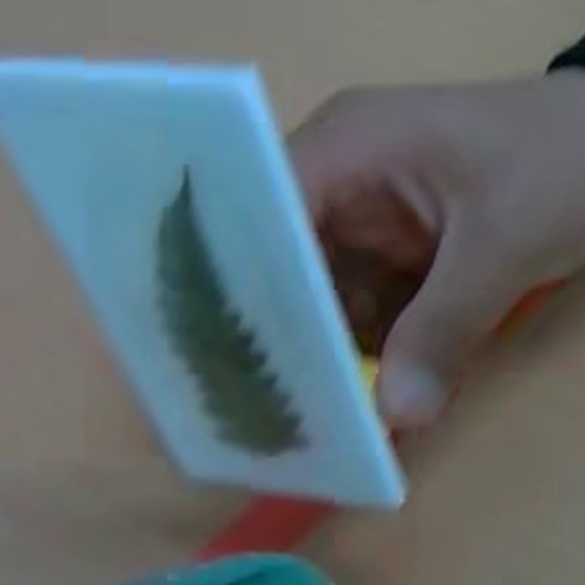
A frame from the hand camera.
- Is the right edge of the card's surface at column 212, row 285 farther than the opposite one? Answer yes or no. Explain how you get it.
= Normal (right, down, forward): x=-0.49, y=0.48, z=-0.73
Result: No
